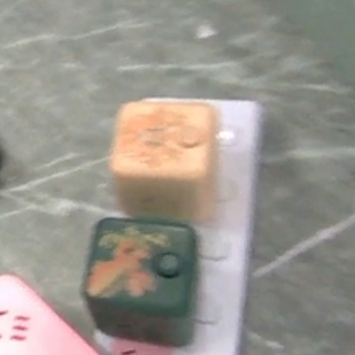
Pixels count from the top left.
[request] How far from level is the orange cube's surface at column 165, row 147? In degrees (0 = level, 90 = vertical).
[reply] 1°.
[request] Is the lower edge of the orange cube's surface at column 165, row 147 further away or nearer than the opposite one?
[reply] Nearer.
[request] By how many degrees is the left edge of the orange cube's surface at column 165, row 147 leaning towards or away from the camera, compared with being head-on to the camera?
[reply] 4° away.
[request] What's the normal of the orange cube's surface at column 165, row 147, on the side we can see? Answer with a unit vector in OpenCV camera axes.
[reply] (-0.04, -0.49, -0.87)
